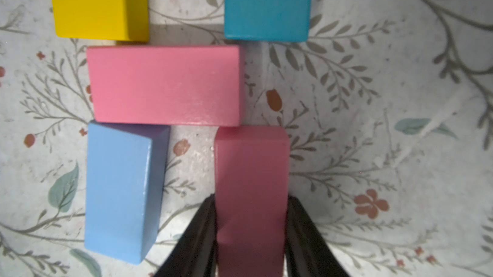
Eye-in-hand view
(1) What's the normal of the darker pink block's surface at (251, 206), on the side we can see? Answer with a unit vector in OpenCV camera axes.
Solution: x=-0.08, y=0.37, z=-0.93
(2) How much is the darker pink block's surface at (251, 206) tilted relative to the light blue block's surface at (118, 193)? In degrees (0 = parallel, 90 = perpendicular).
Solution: 3°
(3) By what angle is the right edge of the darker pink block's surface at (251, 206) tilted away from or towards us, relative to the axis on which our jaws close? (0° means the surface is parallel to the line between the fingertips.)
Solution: Towards by 2°
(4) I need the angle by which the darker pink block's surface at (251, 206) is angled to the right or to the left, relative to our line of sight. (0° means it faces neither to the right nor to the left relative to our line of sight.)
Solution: Left by 4°
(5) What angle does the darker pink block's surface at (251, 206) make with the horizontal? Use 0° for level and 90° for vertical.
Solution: 4°
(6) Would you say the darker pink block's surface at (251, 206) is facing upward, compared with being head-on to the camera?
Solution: No
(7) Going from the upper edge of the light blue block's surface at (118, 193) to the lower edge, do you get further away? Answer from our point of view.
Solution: Yes
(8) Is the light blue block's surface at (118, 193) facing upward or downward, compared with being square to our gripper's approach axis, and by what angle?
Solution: Up by 17°
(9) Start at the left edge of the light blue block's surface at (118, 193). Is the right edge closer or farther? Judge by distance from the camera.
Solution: Closer
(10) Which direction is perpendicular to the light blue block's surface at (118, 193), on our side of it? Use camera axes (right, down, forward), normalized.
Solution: x=-0.13, y=0.37, z=-0.92
